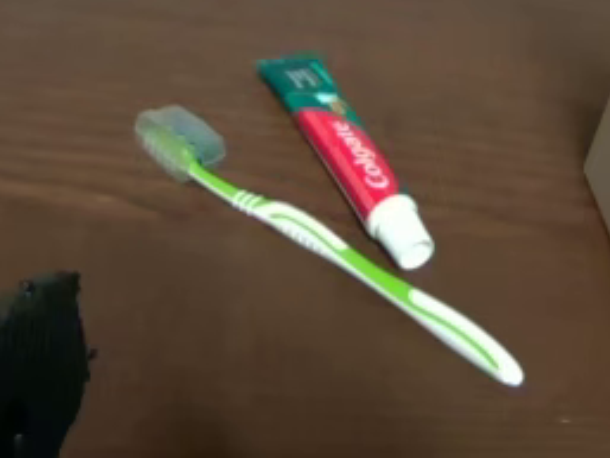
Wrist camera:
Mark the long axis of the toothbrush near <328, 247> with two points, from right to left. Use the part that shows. <524, 374> and <135, 122>
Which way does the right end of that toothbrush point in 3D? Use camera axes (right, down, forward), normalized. (0.78, 0.51, -0.37)
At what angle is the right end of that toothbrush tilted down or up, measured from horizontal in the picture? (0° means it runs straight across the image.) Down by 33 degrees
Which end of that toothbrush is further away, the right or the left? Left
